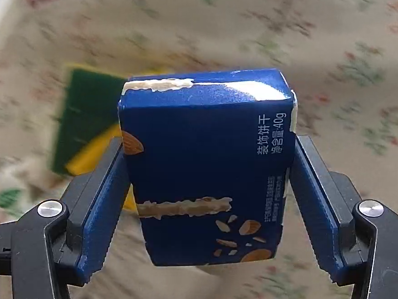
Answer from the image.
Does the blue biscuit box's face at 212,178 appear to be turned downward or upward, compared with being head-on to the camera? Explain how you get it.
Normal (right, down, forward): x=0.01, y=0.50, z=-0.86
Result: Downward
